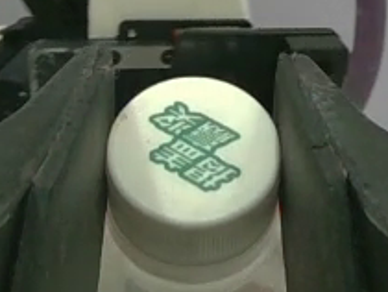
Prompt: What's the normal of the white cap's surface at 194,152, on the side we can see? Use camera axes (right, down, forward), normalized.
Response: x=-0.03, y=-0.50, z=-0.86

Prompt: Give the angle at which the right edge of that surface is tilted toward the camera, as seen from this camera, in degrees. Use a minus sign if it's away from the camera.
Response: 2

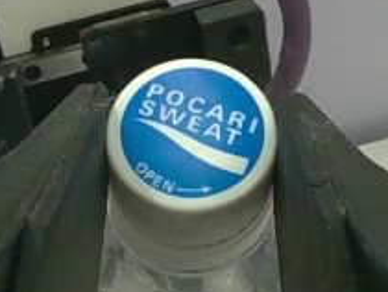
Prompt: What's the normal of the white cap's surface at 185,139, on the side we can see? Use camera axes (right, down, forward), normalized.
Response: x=-0.04, y=-0.42, z=-0.91

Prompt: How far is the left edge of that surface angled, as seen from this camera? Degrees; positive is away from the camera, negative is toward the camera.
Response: 3

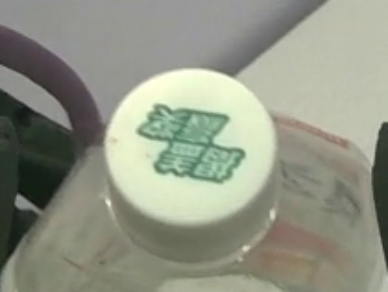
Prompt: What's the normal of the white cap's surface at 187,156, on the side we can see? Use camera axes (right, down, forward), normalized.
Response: x=-0.01, y=-0.32, z=-0.95

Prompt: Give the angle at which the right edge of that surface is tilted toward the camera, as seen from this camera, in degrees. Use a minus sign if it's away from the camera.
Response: 1

